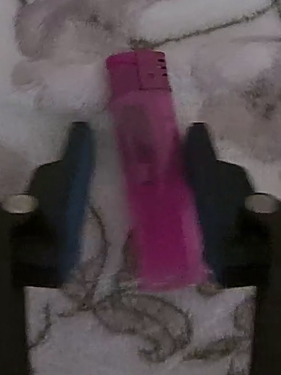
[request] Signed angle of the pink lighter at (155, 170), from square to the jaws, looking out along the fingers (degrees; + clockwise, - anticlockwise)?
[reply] -12
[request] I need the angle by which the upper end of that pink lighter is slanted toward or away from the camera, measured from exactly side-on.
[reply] Away from the camera by 5 deg.
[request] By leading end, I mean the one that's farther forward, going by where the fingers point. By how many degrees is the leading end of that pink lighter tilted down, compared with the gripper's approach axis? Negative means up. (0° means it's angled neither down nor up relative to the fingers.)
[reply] -49
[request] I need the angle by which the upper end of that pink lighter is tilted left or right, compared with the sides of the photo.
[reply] Left by 10 deg.
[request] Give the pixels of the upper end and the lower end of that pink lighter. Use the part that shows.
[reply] (135, 51) and (176, 288)
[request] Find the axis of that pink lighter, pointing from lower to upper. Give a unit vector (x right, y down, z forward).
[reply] [-0.16, -0.99, 0.04]
